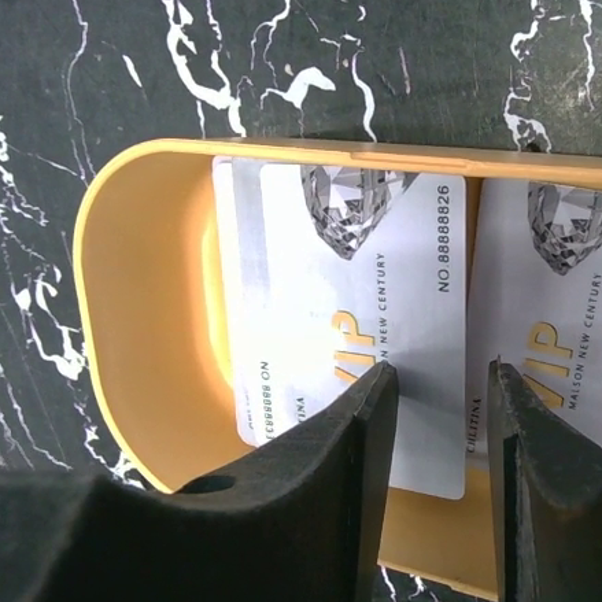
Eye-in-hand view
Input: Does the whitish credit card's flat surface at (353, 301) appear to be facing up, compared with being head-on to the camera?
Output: No.
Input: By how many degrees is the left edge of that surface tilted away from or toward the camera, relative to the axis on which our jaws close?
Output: 16 degrees away.
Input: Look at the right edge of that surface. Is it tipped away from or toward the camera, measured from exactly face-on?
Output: Toward.
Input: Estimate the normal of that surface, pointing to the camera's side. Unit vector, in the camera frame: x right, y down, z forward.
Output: [-0.51, 0.33, -0.80]
